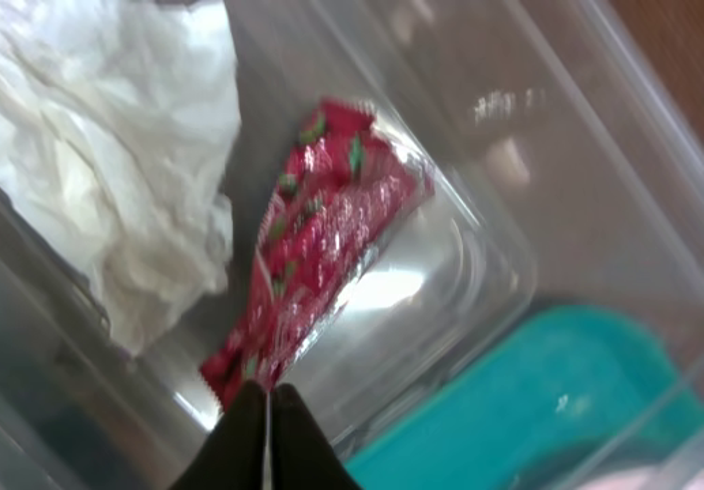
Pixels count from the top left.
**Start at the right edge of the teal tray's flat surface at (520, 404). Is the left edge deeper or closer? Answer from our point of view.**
Closer.

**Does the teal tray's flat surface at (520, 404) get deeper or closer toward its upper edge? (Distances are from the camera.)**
Closer.

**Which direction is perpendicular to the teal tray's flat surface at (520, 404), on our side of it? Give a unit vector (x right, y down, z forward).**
(0.26, 0.09, -0.96)

